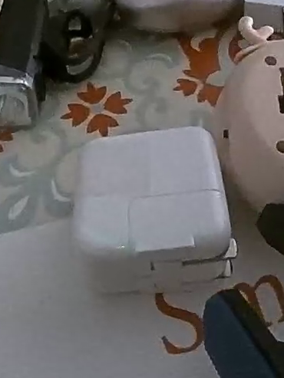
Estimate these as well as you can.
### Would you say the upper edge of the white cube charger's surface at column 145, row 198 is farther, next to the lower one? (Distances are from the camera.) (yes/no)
yes

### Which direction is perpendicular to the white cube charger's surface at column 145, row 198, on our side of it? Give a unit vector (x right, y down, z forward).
(-0.09, -0.57, -0.82)

